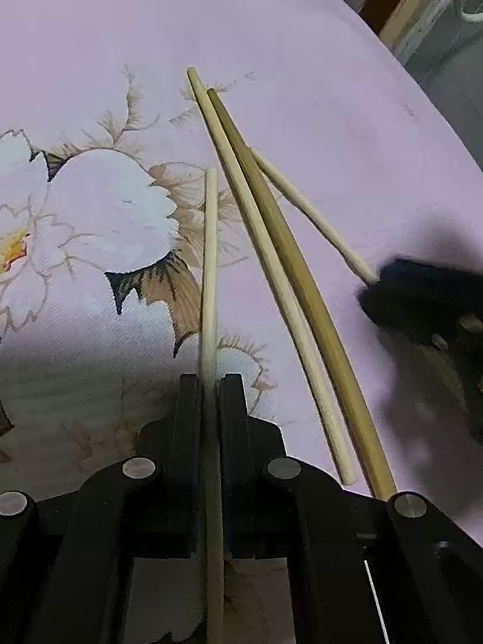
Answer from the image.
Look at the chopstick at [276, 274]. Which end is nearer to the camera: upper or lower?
lower

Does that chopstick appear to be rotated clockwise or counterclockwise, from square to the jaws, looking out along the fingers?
CCW

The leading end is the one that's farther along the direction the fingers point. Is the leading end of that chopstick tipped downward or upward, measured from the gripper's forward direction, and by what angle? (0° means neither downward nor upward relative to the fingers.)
up by 56°

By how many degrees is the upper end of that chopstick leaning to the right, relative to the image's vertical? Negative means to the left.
-22

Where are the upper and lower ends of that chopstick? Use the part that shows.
[187, 69] and [351, 483]

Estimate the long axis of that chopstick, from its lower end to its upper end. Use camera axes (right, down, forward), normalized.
(-0.33, -0.92, 0.19)

